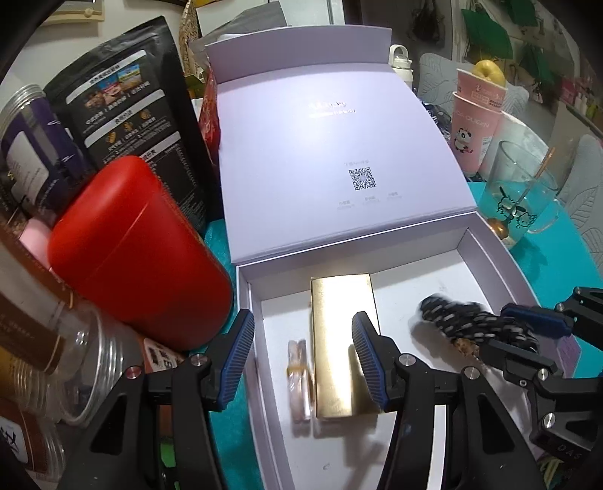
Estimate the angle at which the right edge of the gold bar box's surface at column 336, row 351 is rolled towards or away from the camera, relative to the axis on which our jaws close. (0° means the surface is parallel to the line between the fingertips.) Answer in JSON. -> {"direction": "towards", "degrees": 8}
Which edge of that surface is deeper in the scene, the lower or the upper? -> The upper edge
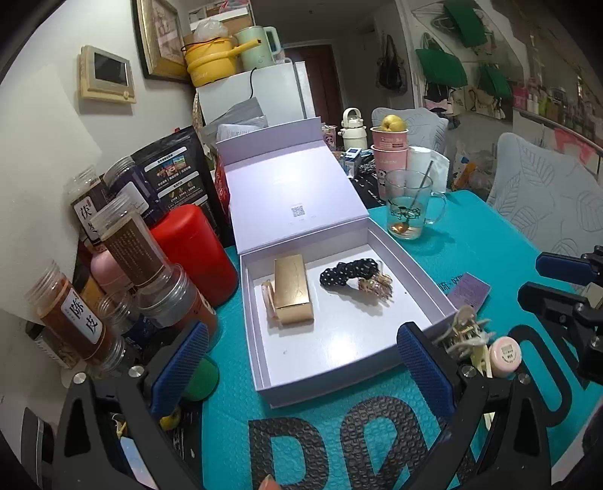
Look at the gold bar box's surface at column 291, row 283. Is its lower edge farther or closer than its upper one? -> Closer
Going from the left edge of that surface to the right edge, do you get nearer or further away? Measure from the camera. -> Nearer
